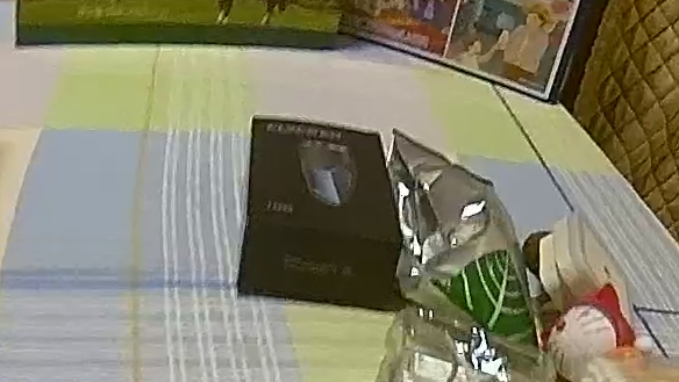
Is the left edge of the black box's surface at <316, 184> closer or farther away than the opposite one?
closer
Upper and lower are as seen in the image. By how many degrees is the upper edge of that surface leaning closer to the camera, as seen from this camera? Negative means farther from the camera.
-60
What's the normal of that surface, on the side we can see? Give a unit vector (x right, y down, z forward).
x=0.21, y=-0.85, z=-0.49
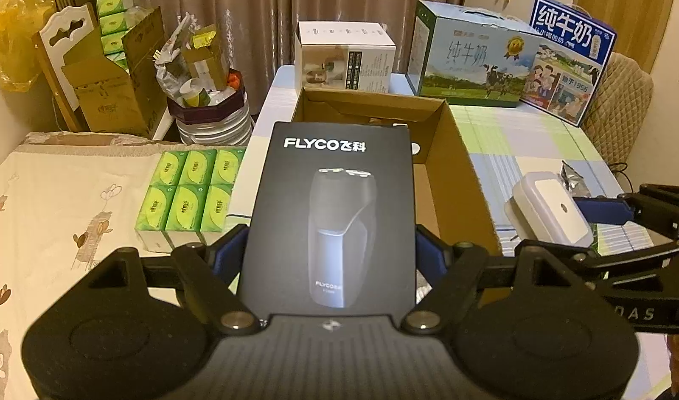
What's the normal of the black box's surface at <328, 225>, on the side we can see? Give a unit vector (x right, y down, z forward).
x=0.03, y=-0.45, z=-0.89
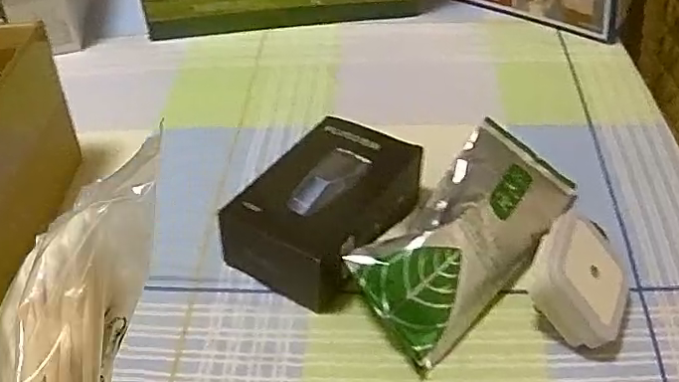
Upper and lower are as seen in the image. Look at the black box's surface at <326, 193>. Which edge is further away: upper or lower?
the upper edge
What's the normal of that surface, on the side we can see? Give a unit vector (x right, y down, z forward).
x=-0.01, y=-0.76, z=-0.65
